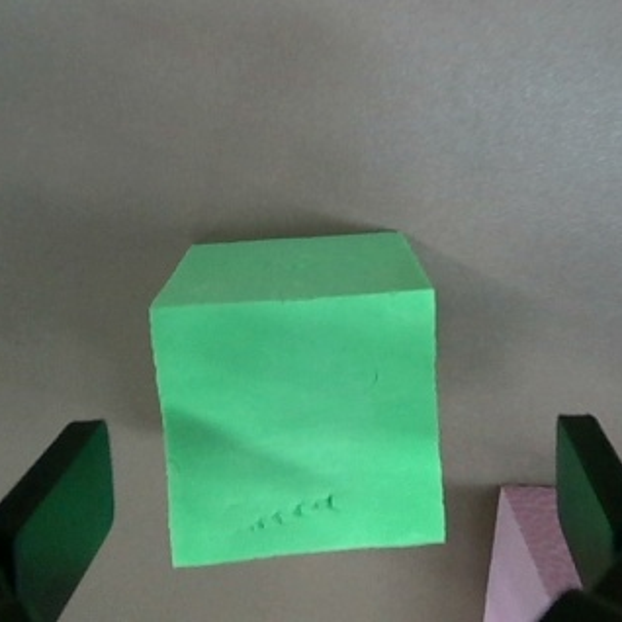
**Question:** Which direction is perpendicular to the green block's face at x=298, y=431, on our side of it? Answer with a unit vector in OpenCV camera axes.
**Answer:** (-0.02, 0.29, -0.96)

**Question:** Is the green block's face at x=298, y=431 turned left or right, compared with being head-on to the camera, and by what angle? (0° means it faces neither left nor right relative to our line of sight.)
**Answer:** Left by 2°.

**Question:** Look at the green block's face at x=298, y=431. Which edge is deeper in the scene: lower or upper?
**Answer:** Lower.

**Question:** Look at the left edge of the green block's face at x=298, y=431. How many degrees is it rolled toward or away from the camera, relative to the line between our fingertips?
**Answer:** Toward by 4°.

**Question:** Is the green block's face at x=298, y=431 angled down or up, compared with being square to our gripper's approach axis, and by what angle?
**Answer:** Up by 1°.

